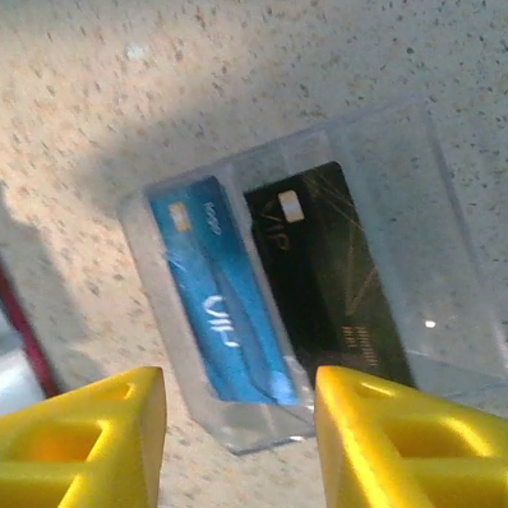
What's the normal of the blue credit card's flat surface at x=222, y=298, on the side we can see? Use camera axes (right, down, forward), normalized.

x=-0.60, y=0.30, z=-0.74

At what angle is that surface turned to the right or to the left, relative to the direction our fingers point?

39° left

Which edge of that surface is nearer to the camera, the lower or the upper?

Upper

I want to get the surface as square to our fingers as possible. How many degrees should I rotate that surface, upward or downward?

Turn it 10° down

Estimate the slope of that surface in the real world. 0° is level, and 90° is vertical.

44°

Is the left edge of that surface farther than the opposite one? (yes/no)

Yes

